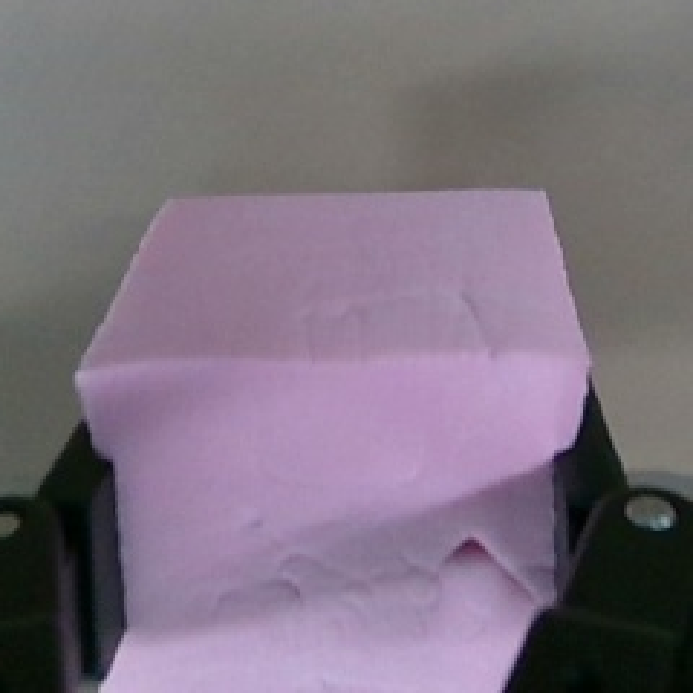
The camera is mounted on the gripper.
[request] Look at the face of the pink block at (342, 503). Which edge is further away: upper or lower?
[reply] lower
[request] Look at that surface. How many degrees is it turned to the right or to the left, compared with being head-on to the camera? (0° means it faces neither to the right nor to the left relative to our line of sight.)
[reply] left by 5°
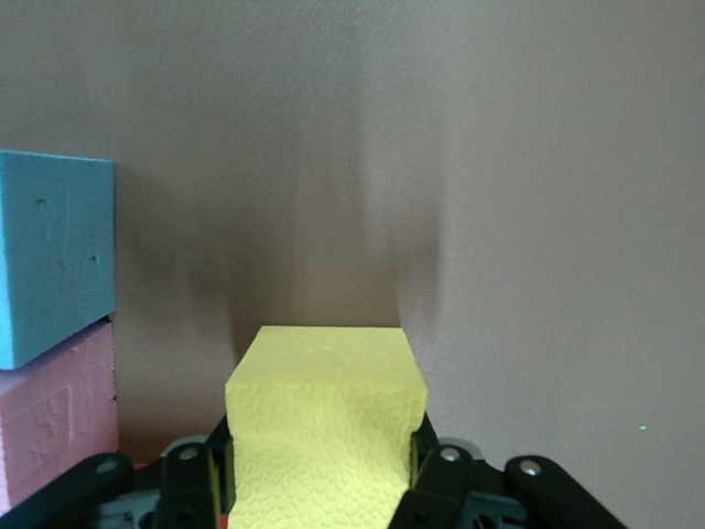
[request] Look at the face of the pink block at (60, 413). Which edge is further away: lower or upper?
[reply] lower
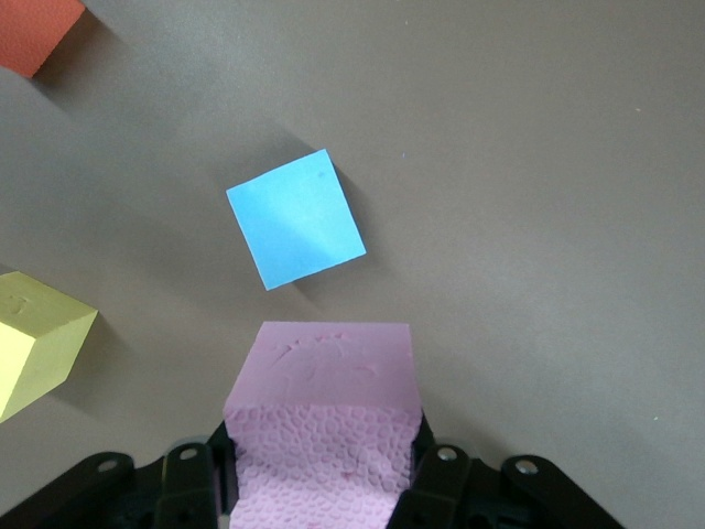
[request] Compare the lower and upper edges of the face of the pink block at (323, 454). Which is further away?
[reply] lower
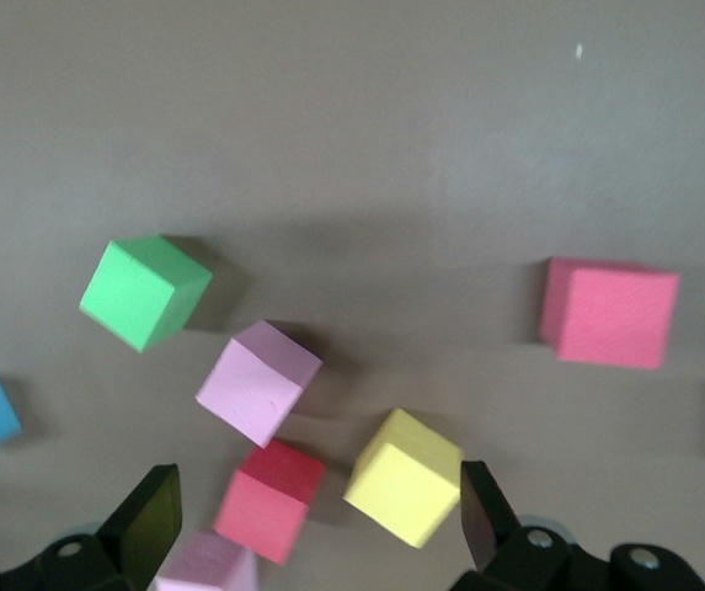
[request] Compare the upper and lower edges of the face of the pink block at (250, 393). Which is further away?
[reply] lower
